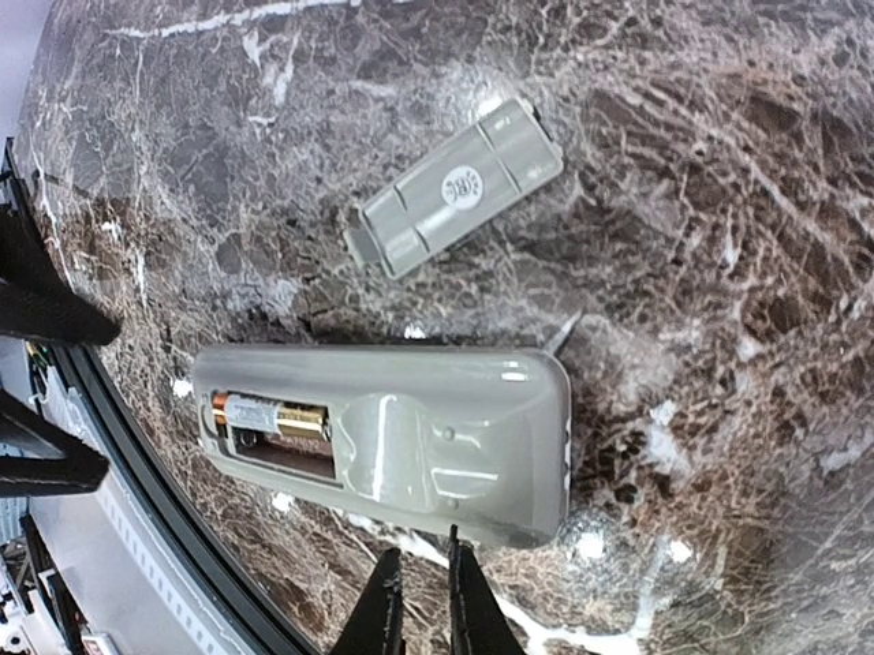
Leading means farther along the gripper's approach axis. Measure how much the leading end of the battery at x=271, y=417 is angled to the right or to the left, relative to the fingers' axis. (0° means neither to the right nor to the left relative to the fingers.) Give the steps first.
Ends: left x=212, y=405; right x=331, y=427
Axis, right to left (right, down, forward): [-0.93, -0.03, 0.36]
Fingers: [-0.02, -0.43, 0.90]
Result: left by 69 deg
